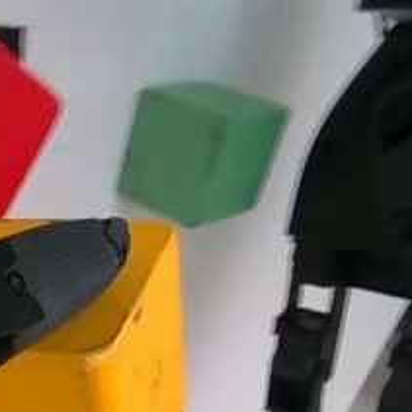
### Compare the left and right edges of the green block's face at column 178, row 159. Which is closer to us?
right

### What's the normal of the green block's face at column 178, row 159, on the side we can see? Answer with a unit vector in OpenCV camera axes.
x=-0.43, y=0.15, z=-0.89

